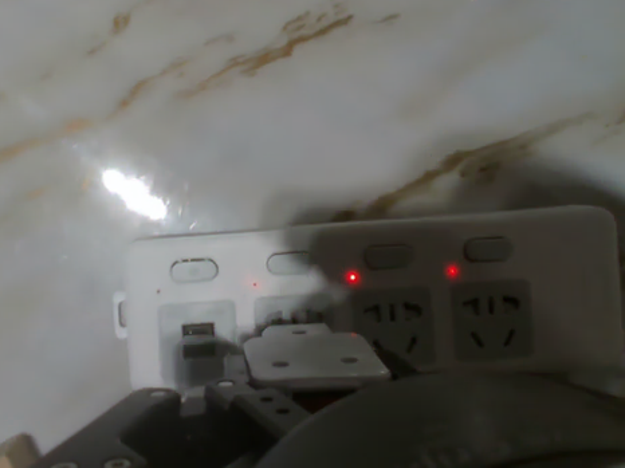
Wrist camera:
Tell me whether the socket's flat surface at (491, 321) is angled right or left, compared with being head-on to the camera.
right
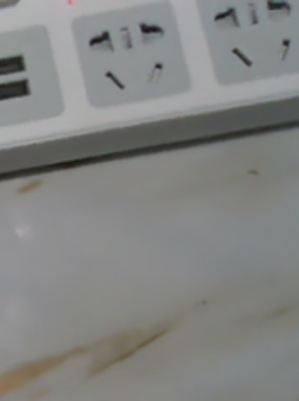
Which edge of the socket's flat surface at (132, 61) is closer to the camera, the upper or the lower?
lower
